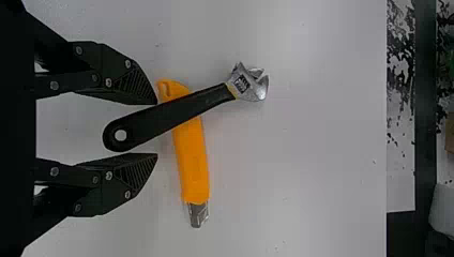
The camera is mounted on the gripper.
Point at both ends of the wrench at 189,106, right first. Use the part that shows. 267,74 and 103,142
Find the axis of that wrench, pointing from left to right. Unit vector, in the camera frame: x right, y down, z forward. x=0.72, y=-0.39, z=0.58
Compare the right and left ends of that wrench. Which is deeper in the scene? The right end.
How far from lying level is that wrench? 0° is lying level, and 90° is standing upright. 11 degrees.
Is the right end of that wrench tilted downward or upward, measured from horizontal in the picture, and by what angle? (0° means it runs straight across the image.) Upward by 23 degrees.
